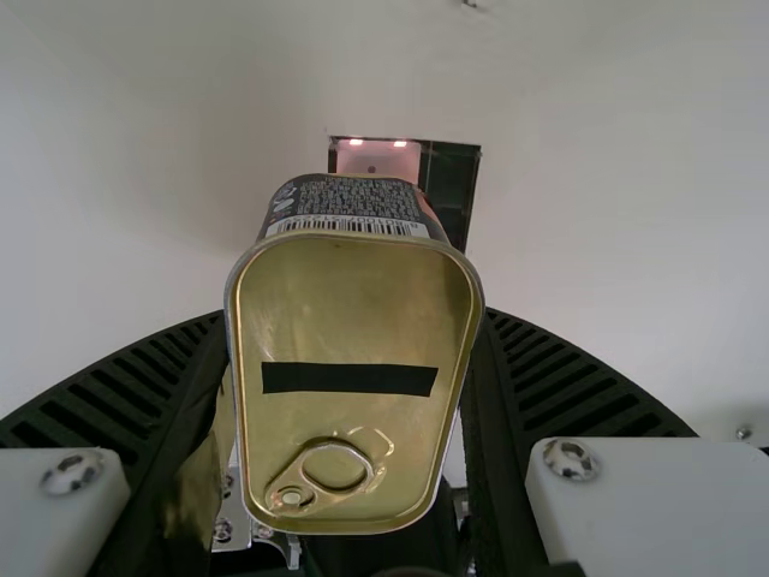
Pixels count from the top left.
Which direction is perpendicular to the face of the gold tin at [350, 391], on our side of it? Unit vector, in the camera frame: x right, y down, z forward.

[0.13, 0.38, -0.91]

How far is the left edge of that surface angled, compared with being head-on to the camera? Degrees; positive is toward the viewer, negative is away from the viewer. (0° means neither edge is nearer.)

5

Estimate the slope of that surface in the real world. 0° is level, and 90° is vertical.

5°

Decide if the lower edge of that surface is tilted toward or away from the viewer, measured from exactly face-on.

away from the viewer

